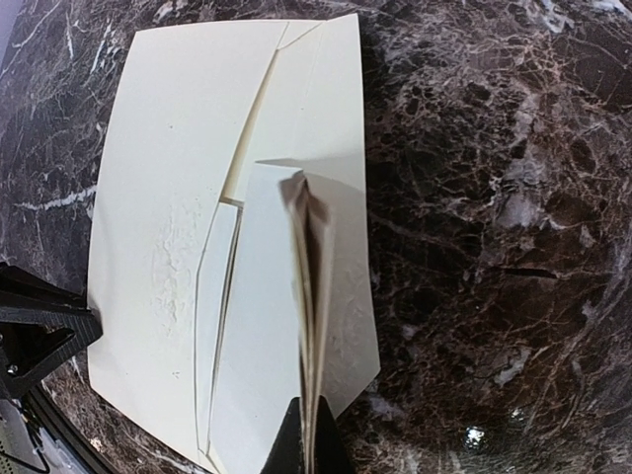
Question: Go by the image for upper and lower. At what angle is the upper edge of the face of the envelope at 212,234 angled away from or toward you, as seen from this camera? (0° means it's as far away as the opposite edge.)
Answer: 1° toward me

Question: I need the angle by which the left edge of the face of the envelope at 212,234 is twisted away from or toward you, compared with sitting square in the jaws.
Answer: 26° away from me

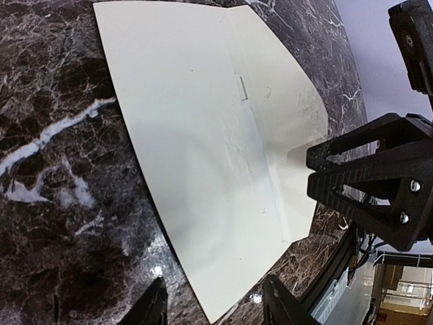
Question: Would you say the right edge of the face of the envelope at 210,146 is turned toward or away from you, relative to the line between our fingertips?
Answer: away from me

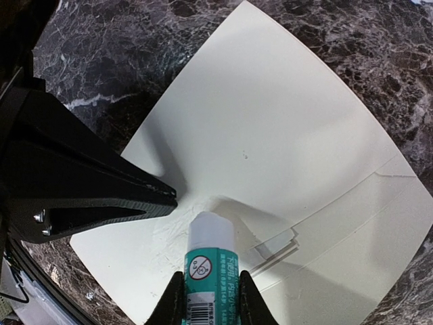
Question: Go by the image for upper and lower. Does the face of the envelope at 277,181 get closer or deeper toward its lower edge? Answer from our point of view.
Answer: deeper

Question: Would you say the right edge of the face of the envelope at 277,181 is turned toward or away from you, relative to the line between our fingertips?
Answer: toward me

